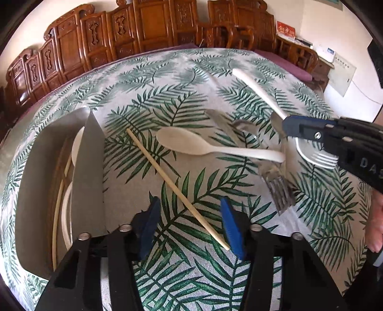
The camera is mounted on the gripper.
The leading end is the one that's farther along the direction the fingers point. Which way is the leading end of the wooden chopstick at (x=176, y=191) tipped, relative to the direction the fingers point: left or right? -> Left
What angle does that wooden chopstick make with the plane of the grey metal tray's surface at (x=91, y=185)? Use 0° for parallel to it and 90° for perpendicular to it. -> 23 degrees
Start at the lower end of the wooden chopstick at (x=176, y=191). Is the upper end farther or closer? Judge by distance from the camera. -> Farther
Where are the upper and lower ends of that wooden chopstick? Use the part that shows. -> (x=127, y=128) and (x=229, y=249)
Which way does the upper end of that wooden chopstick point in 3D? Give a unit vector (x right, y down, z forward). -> [-0.64, -0.63, 0.43]
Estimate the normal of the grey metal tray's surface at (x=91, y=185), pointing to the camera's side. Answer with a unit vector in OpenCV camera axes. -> [0.96, -0.23, 0.19]
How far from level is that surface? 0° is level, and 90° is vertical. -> 89 degrees
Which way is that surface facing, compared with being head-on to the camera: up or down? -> Up
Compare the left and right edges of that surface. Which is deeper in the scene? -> Right
